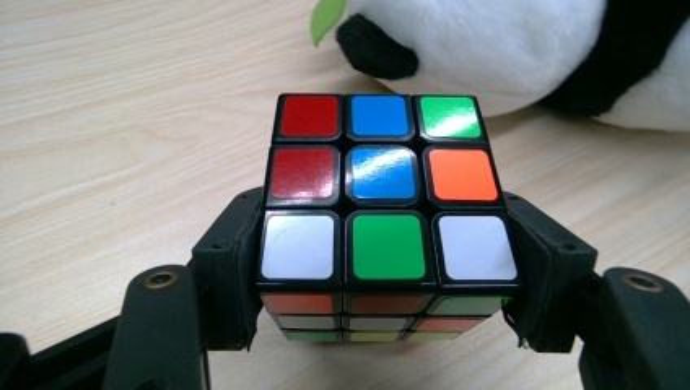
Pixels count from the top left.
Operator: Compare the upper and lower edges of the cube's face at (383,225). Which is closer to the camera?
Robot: the lower edge
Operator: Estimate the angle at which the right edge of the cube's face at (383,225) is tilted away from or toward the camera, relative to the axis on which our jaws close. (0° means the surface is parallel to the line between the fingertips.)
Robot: away from the camera by 1 degree
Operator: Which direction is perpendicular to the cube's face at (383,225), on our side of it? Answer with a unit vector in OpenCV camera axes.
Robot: x=0.01, y=-0.47, z=-0.88
